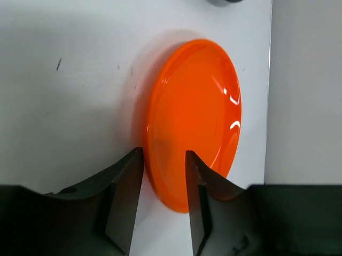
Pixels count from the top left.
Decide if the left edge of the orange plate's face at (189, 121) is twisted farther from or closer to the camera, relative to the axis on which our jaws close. closer
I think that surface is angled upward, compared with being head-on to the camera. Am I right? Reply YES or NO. NO
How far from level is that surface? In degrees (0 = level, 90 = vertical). 0°
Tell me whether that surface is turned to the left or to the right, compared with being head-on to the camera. right
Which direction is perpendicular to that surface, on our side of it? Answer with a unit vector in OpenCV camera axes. [0.76, 0.12, -0.64]
